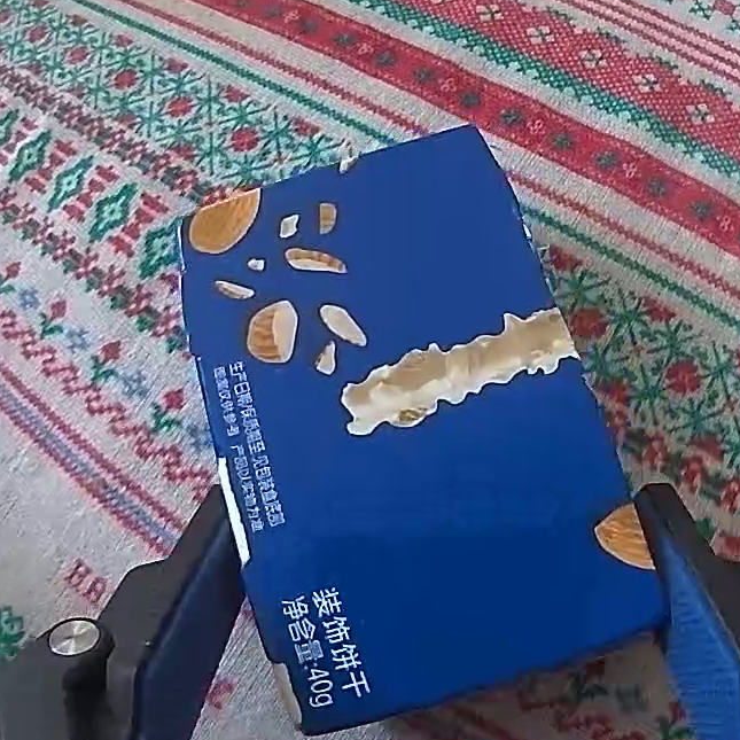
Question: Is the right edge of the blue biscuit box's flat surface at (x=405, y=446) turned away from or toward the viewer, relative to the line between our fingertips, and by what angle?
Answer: Toward by 1 degree.

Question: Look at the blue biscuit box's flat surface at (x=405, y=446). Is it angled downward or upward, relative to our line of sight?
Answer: Up.

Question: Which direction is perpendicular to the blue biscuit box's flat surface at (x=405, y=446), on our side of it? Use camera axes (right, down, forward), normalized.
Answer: x=-0.12, y=-0.33, z=-0.94

